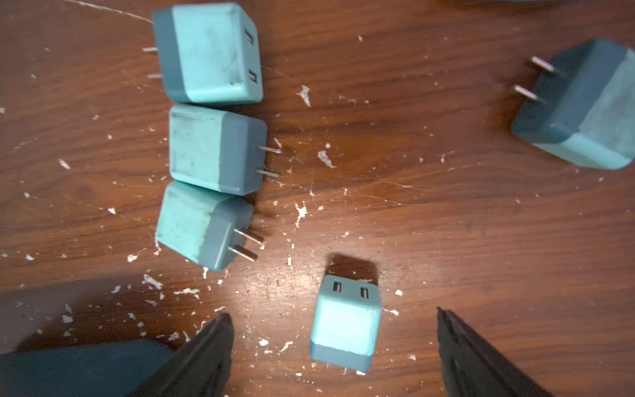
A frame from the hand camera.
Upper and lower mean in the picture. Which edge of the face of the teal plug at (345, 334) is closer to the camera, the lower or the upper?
Upper
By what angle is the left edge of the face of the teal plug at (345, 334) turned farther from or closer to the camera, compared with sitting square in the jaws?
6 deg farther
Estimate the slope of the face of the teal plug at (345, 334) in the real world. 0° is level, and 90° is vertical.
4 deg
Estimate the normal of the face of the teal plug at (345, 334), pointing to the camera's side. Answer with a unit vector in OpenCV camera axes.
[-0.13, 0.15, -0.98]
